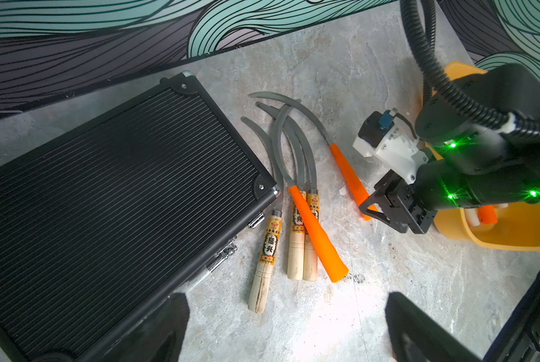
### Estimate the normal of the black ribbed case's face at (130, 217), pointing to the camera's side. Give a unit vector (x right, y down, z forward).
x=0.19, y=-0.21, z=-0.96

